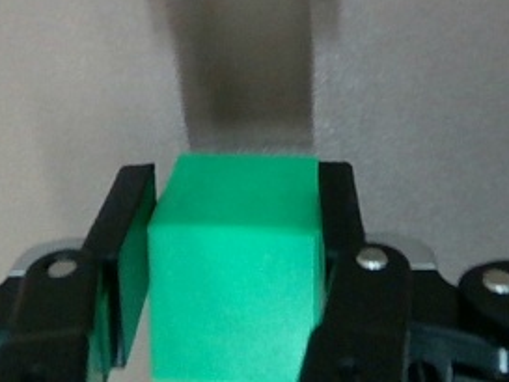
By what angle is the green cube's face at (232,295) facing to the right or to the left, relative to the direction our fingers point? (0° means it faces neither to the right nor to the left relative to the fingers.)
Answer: 6 degrees left
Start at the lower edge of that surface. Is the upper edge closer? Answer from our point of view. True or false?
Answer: true
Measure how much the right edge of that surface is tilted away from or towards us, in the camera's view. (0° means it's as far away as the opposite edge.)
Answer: 11 degrees towards
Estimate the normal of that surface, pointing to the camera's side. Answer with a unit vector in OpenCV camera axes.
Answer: [-0.13, 0.40, -0.90]
